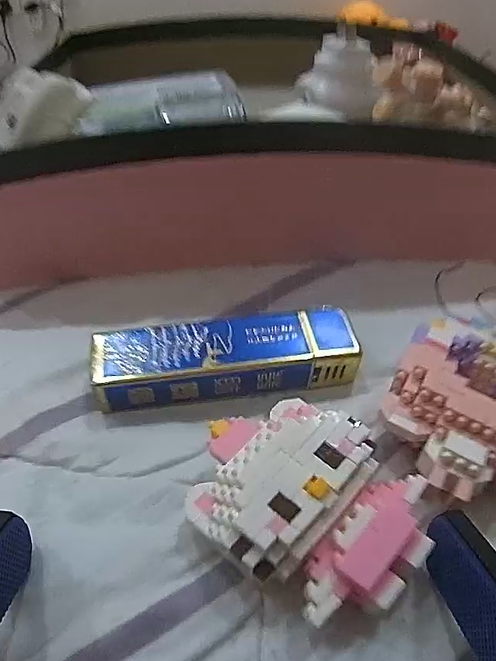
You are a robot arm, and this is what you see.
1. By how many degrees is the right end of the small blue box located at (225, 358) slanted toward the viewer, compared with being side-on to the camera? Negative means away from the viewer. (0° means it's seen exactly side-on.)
-6
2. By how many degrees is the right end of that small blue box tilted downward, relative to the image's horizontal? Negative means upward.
-7
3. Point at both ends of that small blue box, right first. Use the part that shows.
(360, 341) and (91, 377)
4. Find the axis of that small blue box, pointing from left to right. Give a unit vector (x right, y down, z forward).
[0.98, -0.12, 0.14]
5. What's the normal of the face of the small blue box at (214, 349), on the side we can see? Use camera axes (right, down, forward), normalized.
[0.02, -0.67, -0.74]
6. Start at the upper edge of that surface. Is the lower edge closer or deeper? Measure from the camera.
closer
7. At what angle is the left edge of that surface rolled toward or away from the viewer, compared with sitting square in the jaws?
2 degrees away from the viewer
